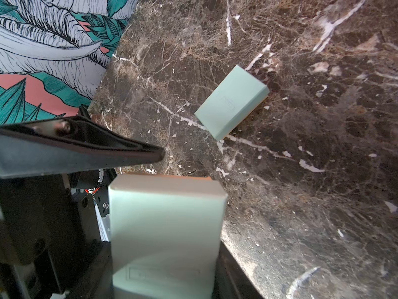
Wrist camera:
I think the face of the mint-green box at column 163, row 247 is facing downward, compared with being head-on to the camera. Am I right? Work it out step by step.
Normal (right, down, forward): x=0.16, y=0.18, z=-0.97
Result: yep
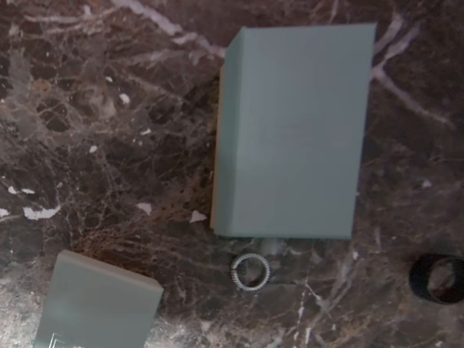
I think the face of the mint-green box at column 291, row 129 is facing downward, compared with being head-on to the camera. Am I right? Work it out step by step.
Normal (right, down, forward): x=0.41, y=-0.11, z=-0.90
Result: nope
